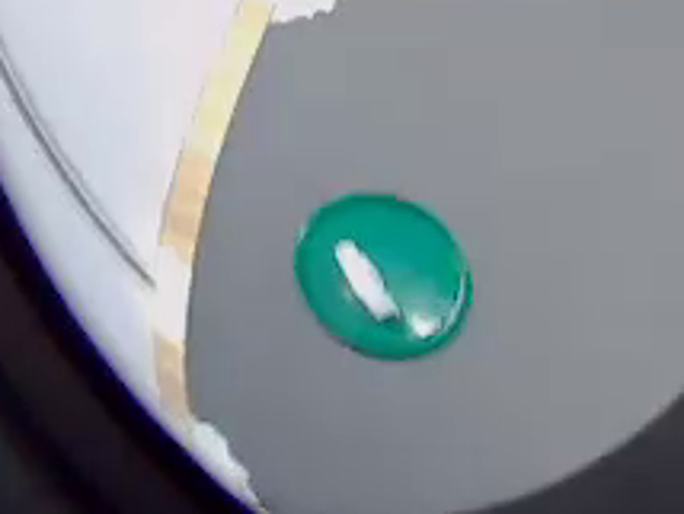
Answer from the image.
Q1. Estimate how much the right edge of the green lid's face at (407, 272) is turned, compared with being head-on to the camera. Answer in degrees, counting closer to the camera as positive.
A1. 22

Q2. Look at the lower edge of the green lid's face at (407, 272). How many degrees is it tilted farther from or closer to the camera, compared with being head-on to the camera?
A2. 31 deg closer to the camera.

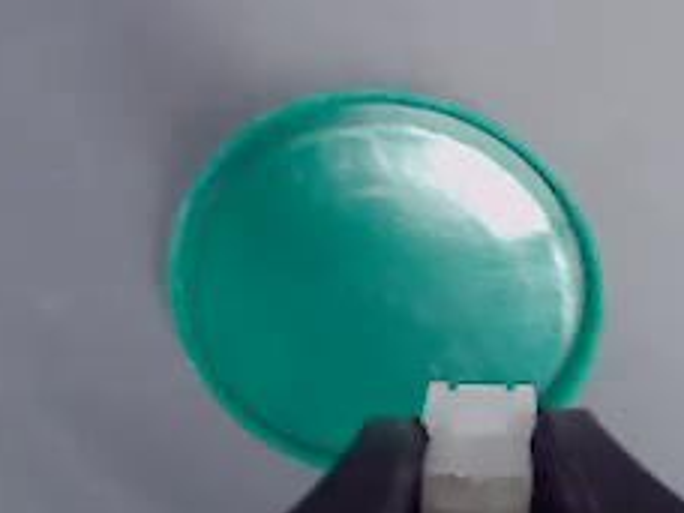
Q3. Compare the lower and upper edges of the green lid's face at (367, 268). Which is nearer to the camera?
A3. The upper edge.

